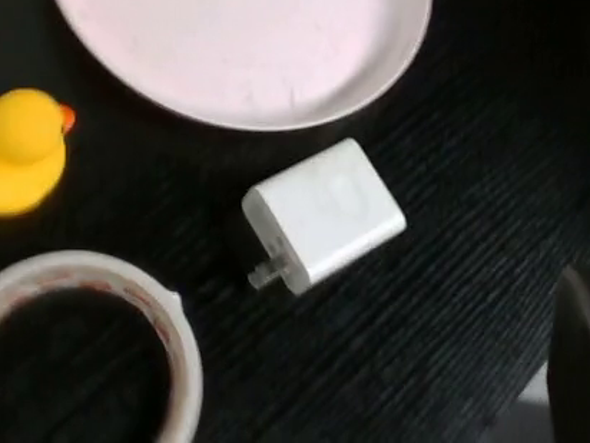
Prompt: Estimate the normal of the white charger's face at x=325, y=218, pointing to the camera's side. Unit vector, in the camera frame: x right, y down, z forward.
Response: x=0.21, y=-0.42, z=-0.88

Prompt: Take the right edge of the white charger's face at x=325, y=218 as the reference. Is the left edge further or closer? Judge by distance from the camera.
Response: Closer

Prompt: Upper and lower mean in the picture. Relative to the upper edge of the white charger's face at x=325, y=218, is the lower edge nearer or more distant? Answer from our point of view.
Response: Nearer

